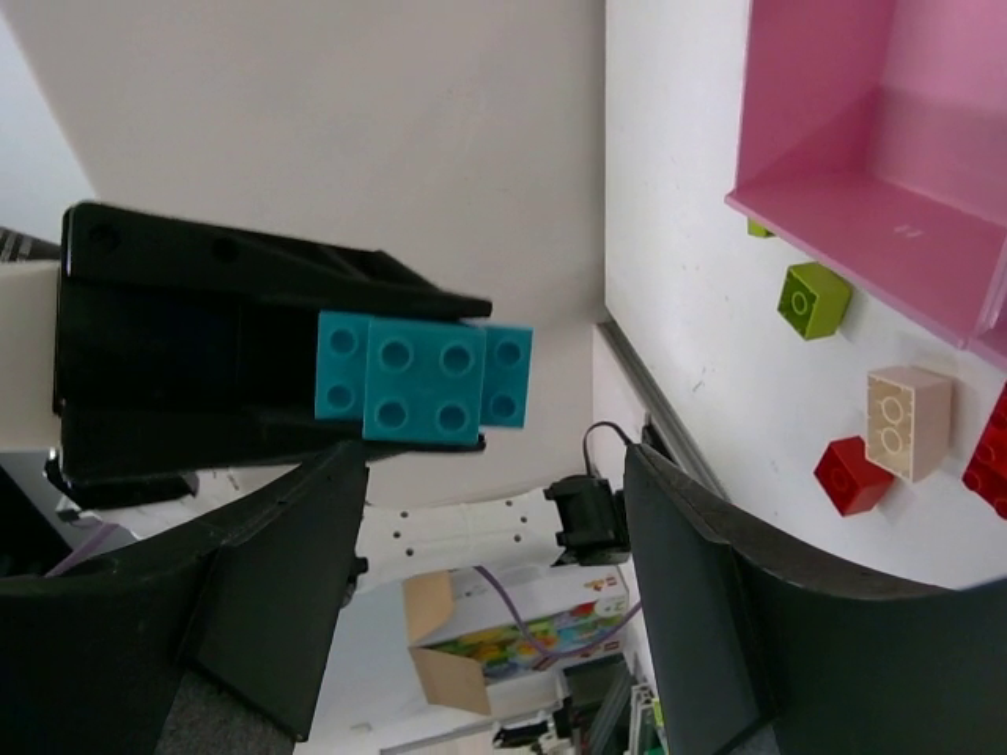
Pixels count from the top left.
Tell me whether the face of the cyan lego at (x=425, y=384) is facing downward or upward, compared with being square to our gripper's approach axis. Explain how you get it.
Normal (right, down, forward): [0.04, 0.19, -0.98]
Fingers: [0.02, -0.77, 0.64]
Result: up
